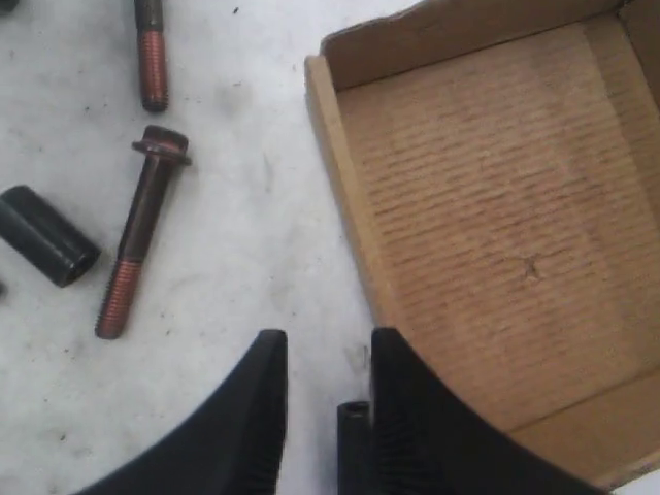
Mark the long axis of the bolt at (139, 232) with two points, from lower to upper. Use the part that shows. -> (106, 339) and (169, 130)
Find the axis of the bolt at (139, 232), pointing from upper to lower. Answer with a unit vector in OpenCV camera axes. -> [-0.28, 0.96, 0.03]
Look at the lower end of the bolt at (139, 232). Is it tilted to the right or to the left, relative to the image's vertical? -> left
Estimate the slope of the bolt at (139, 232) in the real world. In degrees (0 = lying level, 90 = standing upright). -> 5°
